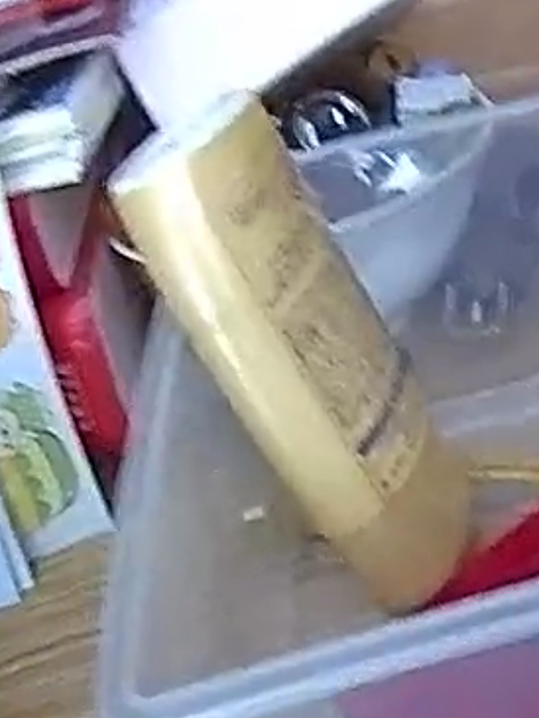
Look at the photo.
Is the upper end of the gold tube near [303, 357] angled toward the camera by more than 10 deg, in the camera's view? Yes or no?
yes
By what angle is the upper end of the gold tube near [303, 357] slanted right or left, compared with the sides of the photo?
left by 30 deg
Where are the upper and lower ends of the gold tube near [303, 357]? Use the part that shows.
[176, 122] and [446, 587]
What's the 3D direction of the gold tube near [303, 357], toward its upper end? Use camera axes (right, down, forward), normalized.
[-0.52, -0.80, -0.31]
